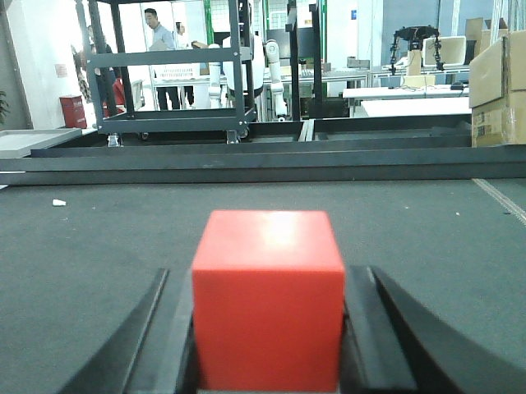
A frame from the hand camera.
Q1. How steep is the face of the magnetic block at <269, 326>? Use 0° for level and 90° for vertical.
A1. 88°

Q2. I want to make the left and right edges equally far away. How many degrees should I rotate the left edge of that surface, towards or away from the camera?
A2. Turn it 1° away from the camera

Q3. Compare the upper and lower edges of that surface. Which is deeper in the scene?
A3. Lower

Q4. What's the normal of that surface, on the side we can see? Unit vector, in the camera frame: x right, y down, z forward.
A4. (0.00, 0.41, -0.91)

